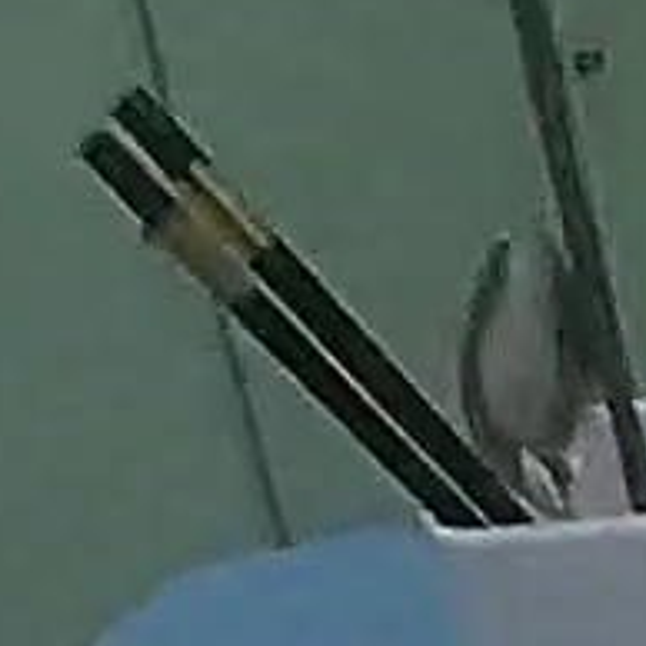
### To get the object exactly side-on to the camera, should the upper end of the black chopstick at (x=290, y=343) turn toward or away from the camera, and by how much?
Turn it away from the camera by 18 degrees

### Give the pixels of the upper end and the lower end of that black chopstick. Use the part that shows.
(x=96, y=129) and (x=487, y=556)

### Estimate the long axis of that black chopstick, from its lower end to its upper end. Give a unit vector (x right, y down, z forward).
x=-0.64, y=-0.70, z=-0.31

